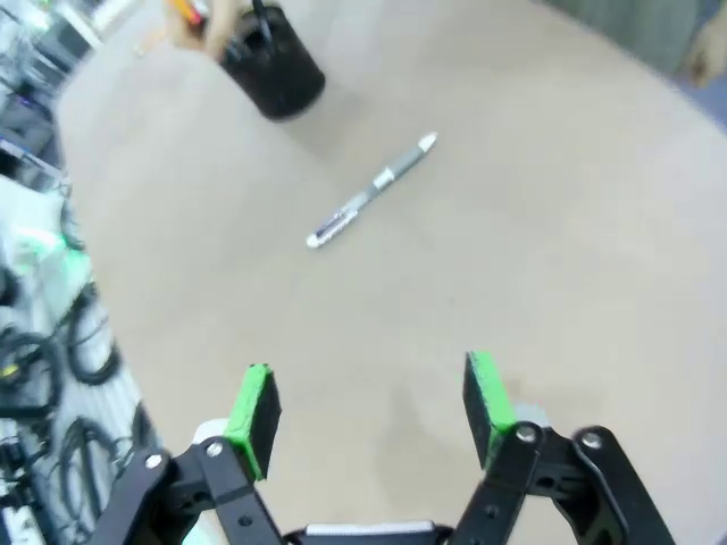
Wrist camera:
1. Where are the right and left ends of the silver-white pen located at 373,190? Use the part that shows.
438,134 and 310,247
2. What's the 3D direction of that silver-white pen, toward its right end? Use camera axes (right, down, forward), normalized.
(0.75, -0.66, -0.07)
